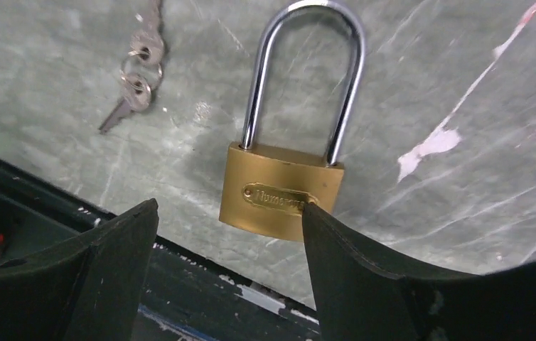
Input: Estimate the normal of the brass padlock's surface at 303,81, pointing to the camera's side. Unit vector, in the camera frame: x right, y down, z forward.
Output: (-0.10, 0.41, -0.91)
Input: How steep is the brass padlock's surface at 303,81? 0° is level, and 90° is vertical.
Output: 0 degrees.
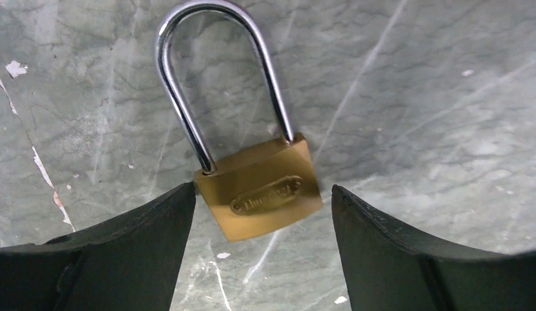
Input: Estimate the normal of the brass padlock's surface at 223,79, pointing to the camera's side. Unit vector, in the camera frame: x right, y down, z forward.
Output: (0.07, 0.50, -0.86)
